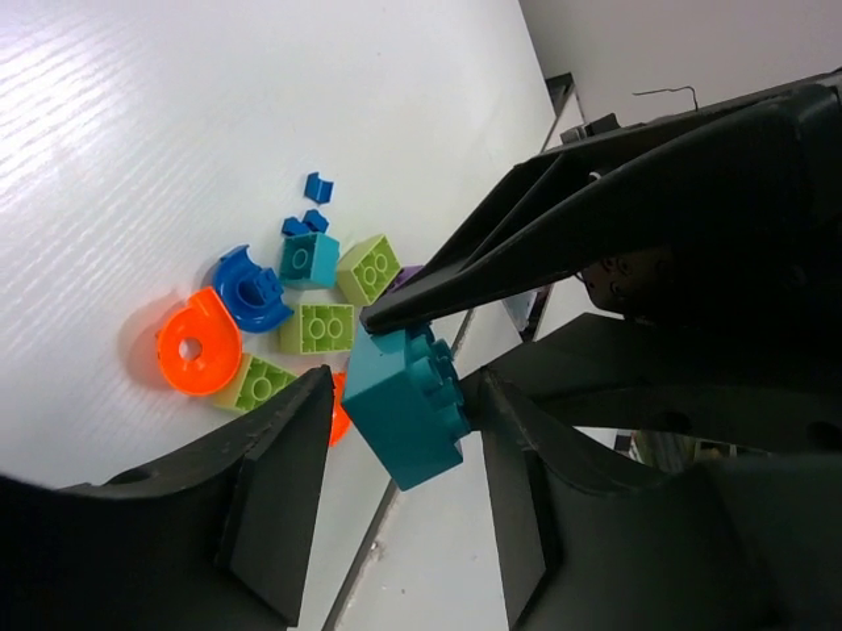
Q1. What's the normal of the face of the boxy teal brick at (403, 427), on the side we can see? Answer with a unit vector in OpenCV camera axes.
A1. x=0.04, y=0.33, z=-0.94

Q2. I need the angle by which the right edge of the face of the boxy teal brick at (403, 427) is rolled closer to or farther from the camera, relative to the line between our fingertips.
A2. 2 degrees farther from the camera

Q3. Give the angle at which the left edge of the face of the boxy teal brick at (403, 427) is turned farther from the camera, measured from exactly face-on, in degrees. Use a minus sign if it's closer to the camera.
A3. 0

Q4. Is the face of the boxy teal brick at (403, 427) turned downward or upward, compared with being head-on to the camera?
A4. downward

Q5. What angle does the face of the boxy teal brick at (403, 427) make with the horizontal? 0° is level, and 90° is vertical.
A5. 55 degrees

